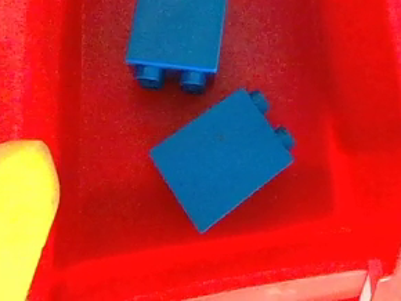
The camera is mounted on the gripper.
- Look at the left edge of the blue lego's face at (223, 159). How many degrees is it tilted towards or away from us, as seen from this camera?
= 6° towards
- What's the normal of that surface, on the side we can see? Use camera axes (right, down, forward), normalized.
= (0.06, -0.04, -1.00)
